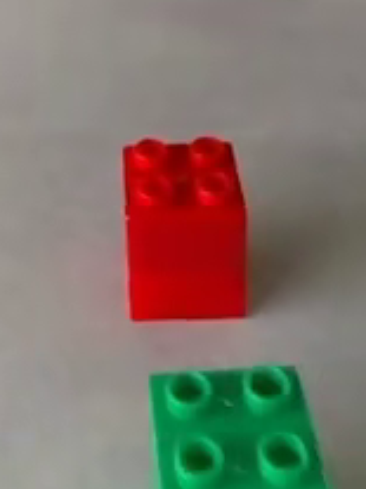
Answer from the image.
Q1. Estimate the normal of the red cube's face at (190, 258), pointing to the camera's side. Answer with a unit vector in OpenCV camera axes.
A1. x=0.08, y=0.52, z=-0.85

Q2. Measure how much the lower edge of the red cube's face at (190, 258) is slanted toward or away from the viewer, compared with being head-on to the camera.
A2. 32° away from the viewer

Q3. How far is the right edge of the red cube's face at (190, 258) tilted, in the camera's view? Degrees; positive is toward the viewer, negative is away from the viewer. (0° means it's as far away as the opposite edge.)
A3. -6

